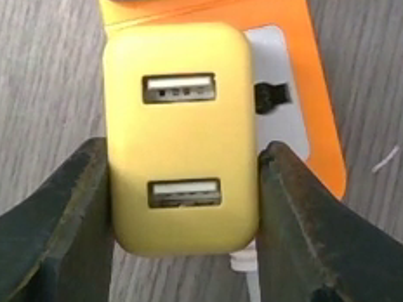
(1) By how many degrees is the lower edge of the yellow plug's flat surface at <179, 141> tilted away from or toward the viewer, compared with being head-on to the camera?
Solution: 9 degrees away from the viewer
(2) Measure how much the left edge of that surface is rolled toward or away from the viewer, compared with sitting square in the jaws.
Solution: 1 degree toward the viewer
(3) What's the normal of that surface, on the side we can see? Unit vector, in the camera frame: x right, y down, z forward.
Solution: (0.02, 0.16, -0.99)
